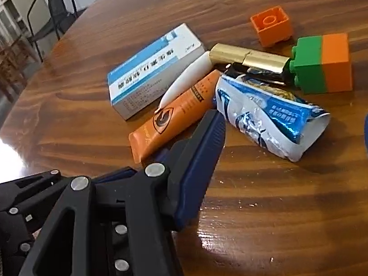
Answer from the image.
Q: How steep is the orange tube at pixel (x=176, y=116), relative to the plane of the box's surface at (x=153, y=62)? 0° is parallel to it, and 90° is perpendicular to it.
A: 7 degrees
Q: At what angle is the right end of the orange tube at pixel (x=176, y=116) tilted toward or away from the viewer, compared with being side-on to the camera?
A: 12 degrees toward the viewer
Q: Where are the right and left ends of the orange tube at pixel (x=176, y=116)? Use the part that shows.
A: (x=223, y=76) and (x=130, y=155)
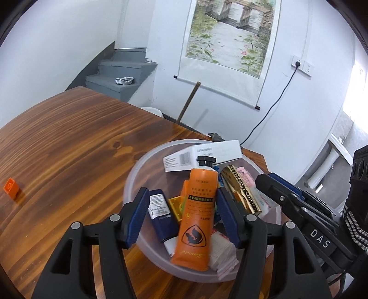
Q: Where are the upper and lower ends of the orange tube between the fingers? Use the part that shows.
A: (x=207, y=156) and (x=187, y=269)
